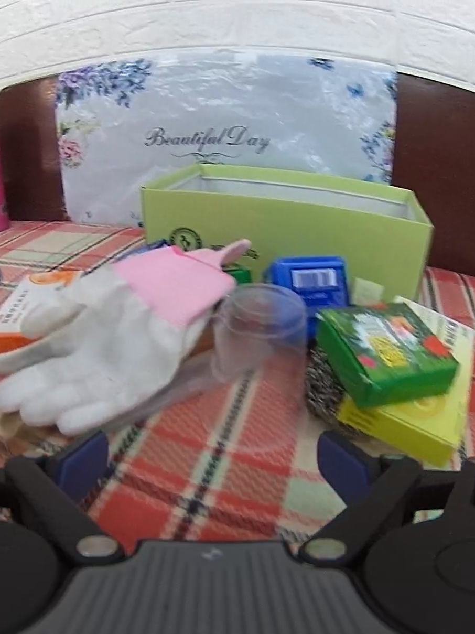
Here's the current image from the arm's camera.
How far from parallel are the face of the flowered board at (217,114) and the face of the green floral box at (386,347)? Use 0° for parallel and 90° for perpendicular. 84°.
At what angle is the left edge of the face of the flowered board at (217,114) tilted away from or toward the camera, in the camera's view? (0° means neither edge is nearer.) 18° away.
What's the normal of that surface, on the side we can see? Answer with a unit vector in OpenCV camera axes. (-0.26, 0.46, -0.85)
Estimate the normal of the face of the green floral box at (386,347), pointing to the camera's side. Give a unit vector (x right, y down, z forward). (0.05, -0.81, -0.59)
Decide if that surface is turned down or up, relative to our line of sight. Up.
